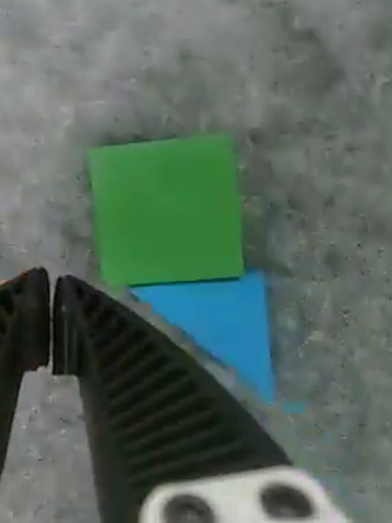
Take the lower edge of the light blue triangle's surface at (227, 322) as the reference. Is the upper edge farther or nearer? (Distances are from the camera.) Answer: Nearer
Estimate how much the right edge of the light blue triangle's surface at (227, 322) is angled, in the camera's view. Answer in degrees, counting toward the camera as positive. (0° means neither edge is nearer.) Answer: -14
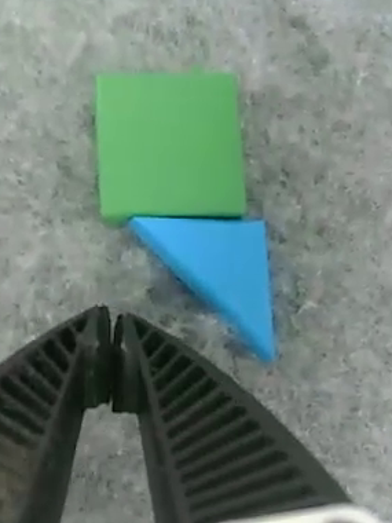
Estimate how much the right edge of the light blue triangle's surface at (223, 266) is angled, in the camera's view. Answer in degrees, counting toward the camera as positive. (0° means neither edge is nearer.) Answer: -20
